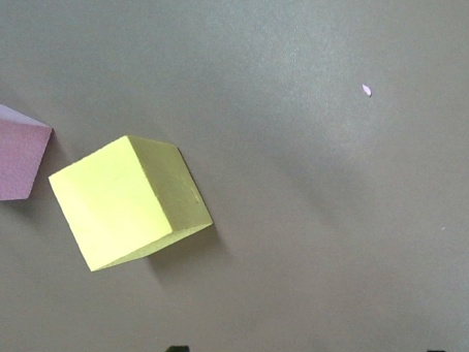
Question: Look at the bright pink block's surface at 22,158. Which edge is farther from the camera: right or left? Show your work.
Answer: Normal (right, down, forward): x=0.85, y=0.40, z=-0.33
Result: the right edge

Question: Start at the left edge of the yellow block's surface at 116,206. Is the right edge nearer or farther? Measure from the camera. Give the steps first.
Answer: Normal (right, down, forward): x=-0.35, y=-0.02, z=-0.94
Result: nearer

